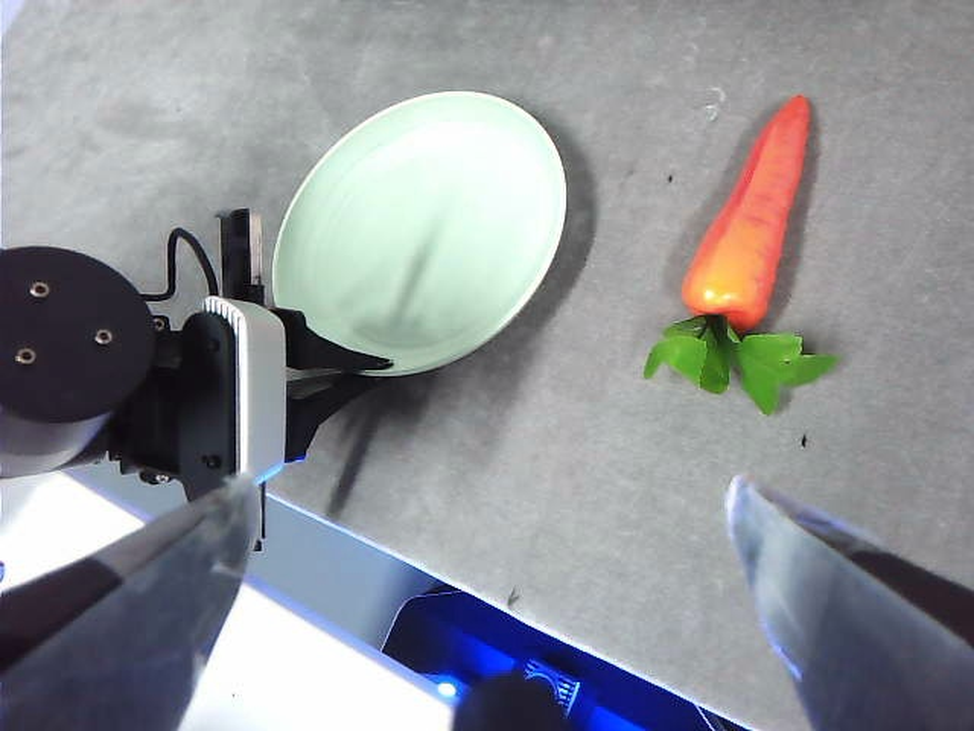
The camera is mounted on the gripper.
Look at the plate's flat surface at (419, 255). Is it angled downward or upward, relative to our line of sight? up
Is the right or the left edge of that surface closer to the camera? right
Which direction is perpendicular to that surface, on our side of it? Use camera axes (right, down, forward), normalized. x=-0.39, y=-0.29, z=-0.87
